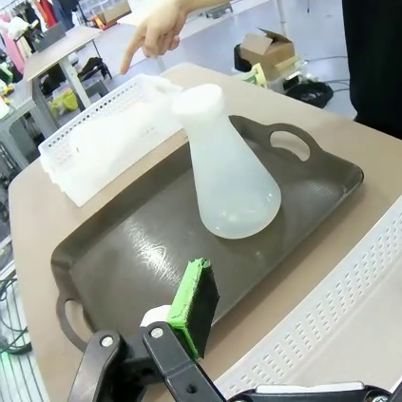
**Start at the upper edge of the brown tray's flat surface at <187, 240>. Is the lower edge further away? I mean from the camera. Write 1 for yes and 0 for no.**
0

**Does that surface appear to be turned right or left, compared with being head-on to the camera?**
left

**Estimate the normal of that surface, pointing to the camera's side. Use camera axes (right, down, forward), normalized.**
[-0.37, -0.67, -0.65]

